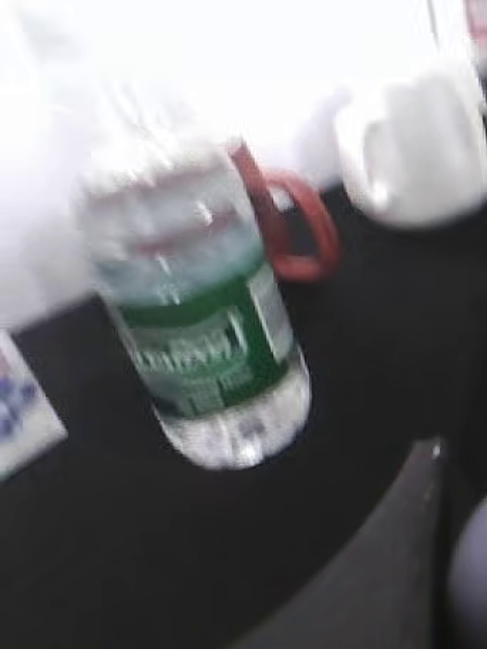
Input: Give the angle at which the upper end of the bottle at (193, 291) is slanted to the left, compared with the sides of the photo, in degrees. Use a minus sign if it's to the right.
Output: 19
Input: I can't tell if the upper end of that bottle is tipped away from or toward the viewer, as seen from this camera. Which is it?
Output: Toward.
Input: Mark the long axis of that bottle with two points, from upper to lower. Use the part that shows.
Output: (129, 104) and (251, 465)
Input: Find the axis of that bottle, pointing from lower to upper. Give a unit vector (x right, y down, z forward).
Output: (-0.26, -0.88, -0.39)
